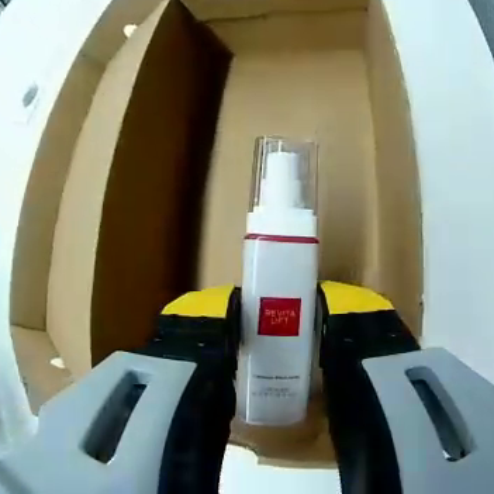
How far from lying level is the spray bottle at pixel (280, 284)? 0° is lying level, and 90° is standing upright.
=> 2 degrees.
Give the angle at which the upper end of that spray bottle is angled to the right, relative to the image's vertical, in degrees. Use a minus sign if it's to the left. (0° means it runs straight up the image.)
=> 3
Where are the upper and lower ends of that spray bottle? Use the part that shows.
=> (288, 138) and (271, 425)
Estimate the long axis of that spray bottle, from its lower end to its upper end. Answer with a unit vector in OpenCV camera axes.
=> x=0.09, y=-0.99, z=0.11
